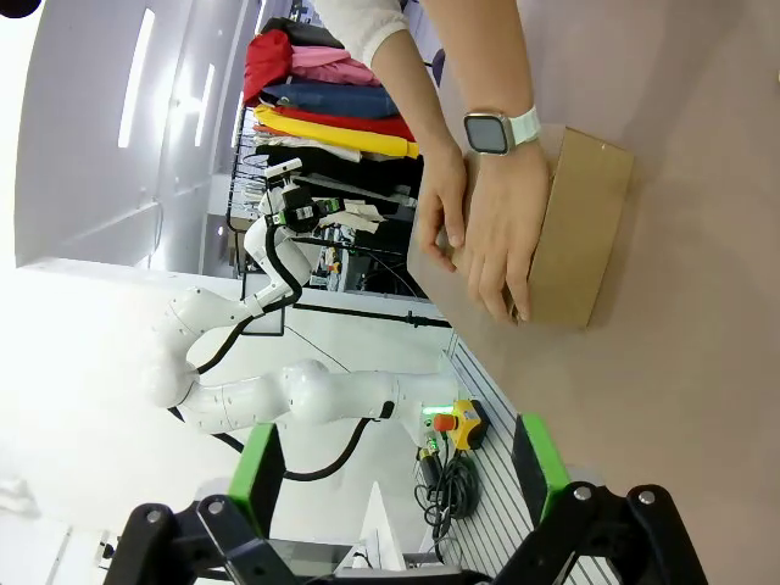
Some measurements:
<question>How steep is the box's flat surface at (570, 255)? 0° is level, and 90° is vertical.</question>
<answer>87°</answer>
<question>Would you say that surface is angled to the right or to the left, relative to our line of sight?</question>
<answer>right</answer>
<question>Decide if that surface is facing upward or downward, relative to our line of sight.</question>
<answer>down</answer>
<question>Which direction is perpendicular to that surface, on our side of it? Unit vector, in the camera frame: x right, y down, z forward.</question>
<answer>x=0.15, y=0.33, z=-0.93</answer>
